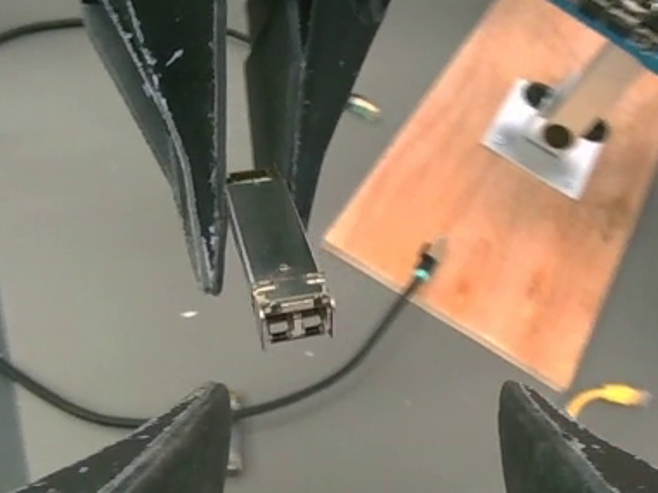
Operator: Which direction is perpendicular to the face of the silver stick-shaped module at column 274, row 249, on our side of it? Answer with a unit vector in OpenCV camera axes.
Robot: x=-0.10, y=-0.79, z=-0.60
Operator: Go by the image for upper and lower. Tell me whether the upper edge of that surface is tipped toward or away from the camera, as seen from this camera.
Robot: away from the camera
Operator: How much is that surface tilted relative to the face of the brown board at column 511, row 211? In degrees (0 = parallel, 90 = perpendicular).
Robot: 28°
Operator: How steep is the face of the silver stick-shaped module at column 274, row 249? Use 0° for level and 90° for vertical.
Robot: 28°
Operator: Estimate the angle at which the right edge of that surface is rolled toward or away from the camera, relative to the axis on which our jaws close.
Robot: toward the camera by 4°
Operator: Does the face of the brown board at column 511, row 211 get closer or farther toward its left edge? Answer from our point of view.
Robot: closer
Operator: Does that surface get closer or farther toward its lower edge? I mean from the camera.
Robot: closer
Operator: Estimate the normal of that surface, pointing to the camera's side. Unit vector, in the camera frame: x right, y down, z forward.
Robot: x=0.19, y=-0.49, z=-0.85
